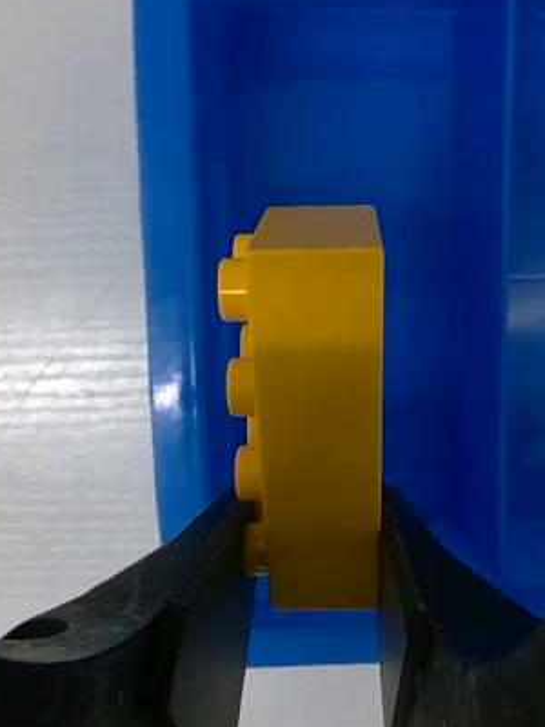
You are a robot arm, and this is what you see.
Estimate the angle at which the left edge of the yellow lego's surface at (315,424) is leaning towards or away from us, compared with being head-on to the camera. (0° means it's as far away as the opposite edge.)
1 deg away

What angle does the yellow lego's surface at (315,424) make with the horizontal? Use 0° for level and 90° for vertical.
22 deg

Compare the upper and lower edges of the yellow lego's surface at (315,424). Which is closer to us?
upper

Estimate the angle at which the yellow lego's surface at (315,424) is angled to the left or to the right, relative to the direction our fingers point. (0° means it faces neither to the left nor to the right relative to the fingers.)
2 deg right

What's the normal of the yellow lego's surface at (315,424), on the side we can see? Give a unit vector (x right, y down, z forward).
[-0.07, 0.45, -0.89]

